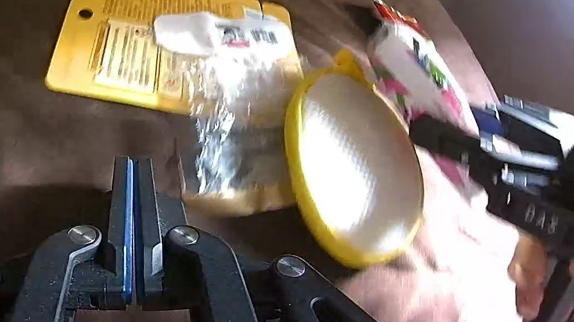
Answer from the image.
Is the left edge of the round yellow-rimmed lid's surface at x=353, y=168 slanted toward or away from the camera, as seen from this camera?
Toward the camera.

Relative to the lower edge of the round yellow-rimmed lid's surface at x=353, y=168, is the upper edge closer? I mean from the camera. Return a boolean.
False

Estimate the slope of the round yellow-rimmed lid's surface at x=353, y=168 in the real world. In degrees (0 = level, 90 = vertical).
4°.

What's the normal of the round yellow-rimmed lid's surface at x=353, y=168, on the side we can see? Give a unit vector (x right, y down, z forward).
[0.49, -0.32, -0.81]

